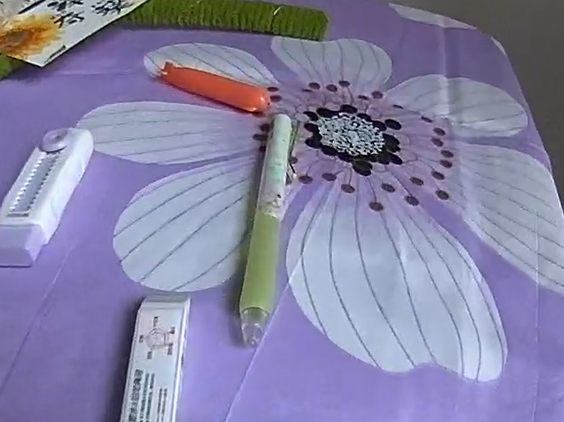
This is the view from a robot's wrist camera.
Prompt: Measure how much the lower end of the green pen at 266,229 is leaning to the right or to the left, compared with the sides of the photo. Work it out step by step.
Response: Ends: lower 249,345; upper 283,114
Result: to the left by 8 degrees

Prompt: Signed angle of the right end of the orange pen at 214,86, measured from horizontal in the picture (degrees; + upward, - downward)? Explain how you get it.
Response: Ends: right 268,104; left 160,71
Result: -17

